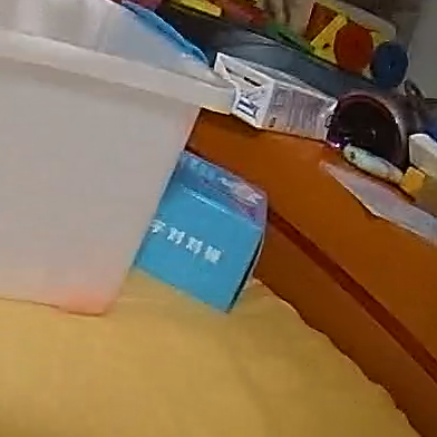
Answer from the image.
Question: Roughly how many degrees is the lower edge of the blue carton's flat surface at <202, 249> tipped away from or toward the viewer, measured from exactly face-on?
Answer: 14° away from the viewer.

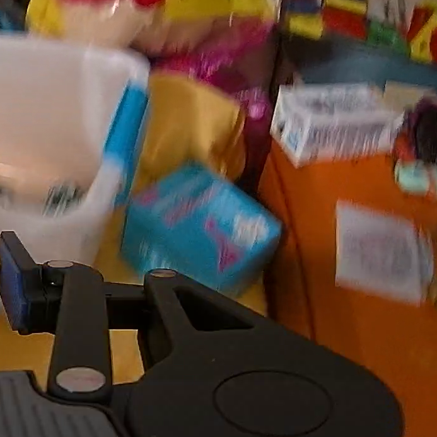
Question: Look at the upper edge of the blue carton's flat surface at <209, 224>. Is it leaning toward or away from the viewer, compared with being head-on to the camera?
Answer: Away from the viewer.

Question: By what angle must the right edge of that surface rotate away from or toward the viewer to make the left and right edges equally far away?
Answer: Turn it 15° toward the viewer.

